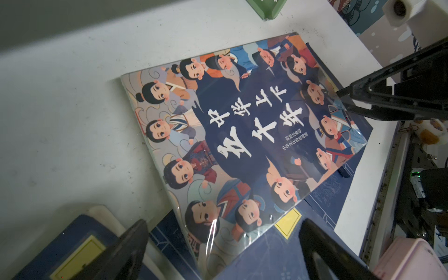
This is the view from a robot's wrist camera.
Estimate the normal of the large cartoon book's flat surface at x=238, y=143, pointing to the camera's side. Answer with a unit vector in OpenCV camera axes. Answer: x=0.27, y=-0.31, z=-0.91
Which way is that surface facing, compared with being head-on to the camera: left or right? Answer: Right.
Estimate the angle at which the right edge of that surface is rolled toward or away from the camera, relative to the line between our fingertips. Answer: 15 degrees away.
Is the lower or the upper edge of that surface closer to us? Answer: Lower.
